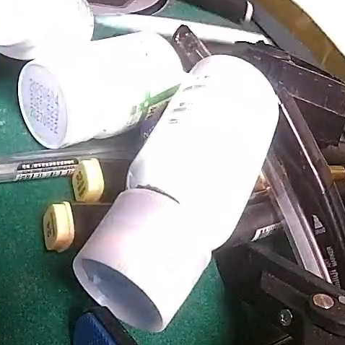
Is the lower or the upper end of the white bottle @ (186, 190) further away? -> upper
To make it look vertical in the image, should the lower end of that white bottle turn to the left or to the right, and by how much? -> turn it 28° right
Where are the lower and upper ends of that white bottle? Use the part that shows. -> (111, 312) and (243, 60)
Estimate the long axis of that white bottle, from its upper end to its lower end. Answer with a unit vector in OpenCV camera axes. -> x=-0.43, y=0.73, z=-0.53
